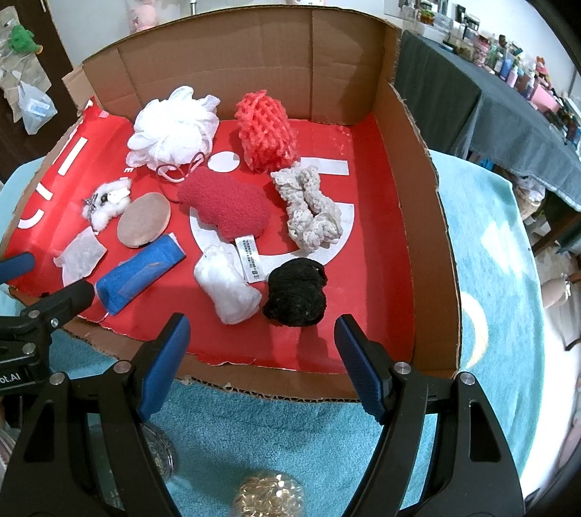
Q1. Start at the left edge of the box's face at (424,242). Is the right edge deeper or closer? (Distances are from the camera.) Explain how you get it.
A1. Normal (right, down, forward): x=-0.99, y=-0.10, z=0.02
Result: Closer.

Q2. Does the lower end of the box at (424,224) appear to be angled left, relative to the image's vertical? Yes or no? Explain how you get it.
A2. Ends: lower (435,378); upper (371,79)
Result: No.

